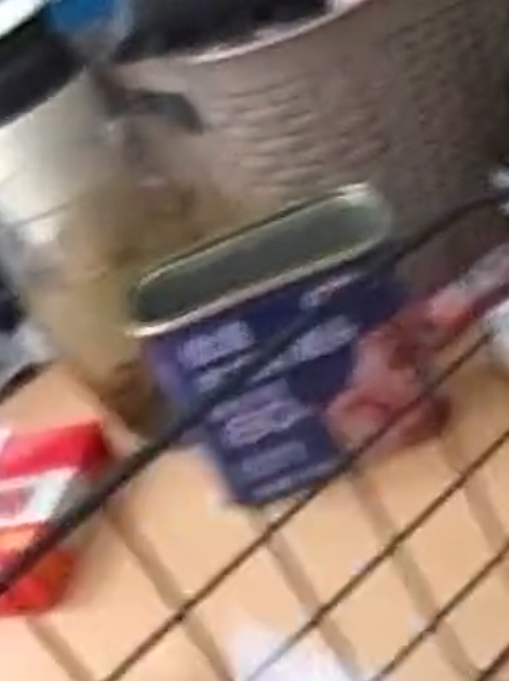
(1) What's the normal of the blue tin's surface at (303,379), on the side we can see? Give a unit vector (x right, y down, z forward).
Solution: (0.13, 0.48, -0.87)
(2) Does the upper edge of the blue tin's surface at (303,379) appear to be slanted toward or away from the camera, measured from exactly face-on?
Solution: Toward
